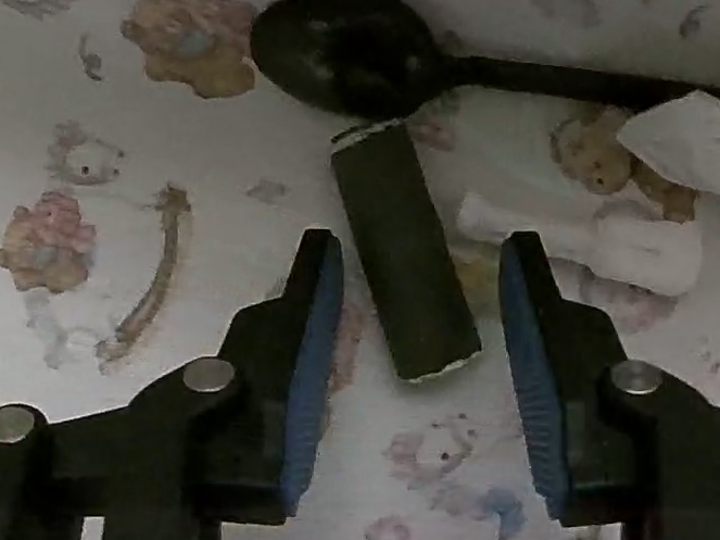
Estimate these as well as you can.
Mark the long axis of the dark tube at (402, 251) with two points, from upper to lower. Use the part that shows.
(363, 126) and (443, 375)
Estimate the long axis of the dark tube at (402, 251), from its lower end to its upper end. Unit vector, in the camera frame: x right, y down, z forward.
(-0.29, -0.95, 0.09)
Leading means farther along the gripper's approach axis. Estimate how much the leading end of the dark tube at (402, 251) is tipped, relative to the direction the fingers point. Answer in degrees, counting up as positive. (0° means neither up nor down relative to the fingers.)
54
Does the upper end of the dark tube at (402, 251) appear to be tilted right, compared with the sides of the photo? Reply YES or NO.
NO
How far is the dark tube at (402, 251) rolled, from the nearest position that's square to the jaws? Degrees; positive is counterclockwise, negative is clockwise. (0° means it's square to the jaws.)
22
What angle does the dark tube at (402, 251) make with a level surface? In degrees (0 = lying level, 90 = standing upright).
0 deg
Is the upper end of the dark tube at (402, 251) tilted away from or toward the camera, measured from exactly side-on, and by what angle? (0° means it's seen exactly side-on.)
away from the camera by 6 deg
